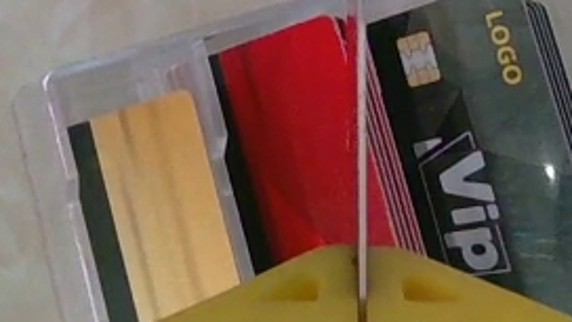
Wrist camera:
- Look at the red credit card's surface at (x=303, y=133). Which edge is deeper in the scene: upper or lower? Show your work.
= Normal (right, down, forward): (-0.52, 0.20, -0.83)
Result: Lower.
